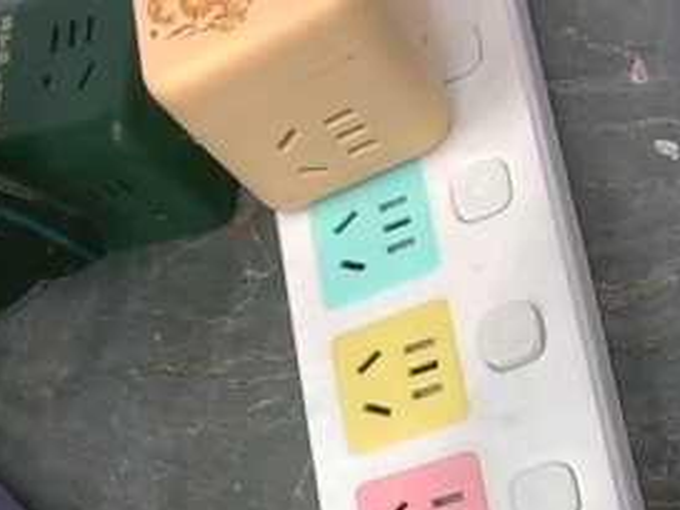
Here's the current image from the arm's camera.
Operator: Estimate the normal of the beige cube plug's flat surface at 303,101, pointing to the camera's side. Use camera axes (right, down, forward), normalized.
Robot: (0.16, 0.81, -0.56)
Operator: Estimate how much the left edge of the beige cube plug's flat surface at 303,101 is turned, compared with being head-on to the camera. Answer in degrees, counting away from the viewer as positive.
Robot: -12
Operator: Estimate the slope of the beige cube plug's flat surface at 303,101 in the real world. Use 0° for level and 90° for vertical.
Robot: 89 degrees
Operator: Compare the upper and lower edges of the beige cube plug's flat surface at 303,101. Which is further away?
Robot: Lower
